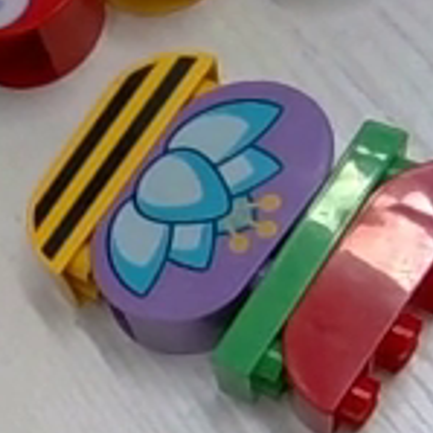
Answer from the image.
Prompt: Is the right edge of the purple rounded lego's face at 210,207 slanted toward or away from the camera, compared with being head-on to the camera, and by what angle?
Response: 5 deg toward the camera.

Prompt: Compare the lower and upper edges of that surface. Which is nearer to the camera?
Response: The lower edge.

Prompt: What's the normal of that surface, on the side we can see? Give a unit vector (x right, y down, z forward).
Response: (-0.07, -0.35, -0.93)

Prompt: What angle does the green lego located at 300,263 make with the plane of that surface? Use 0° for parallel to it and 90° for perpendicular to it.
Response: 1 deg.

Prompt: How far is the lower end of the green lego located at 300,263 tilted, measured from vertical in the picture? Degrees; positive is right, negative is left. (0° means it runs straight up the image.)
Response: -32

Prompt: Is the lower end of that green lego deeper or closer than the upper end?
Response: Closer.

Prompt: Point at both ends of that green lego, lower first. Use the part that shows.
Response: 222,389 and 386,124

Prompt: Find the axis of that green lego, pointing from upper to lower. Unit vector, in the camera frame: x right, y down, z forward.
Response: (-0.44, 0.86, -0.26)

